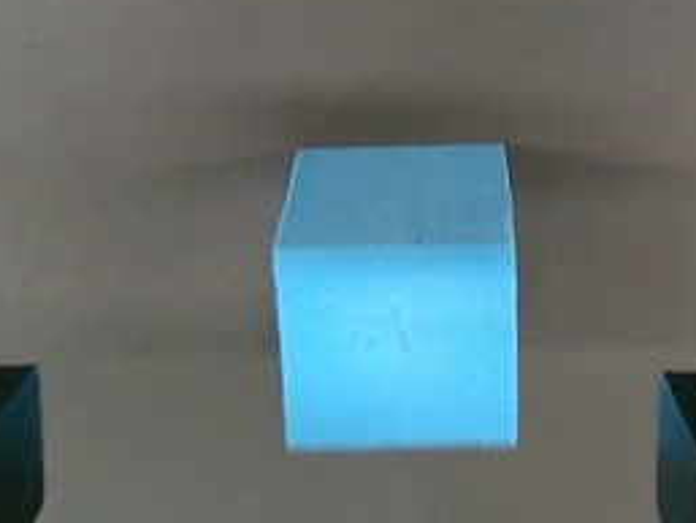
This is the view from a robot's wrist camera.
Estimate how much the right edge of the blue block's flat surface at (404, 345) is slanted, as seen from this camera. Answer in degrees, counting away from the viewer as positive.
-3

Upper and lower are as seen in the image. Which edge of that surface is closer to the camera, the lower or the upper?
Upper

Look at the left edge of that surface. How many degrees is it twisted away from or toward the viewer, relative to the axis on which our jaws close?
Away by 2 degrees

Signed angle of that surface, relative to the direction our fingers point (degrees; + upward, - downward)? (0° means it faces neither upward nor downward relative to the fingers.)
-8

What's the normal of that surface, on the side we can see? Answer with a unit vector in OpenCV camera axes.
[-0.10, 0.46, -0.88]

